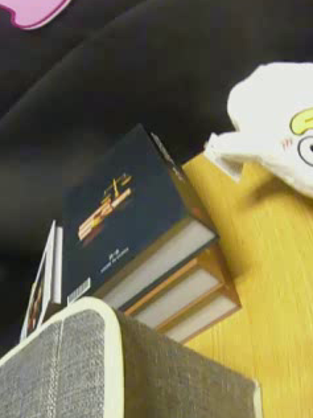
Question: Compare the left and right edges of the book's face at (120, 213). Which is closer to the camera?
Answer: right

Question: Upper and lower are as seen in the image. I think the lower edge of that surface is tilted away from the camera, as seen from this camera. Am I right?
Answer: no

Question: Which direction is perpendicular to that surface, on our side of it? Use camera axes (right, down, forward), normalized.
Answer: x=-0.71, y=-0.55, z=-0.45

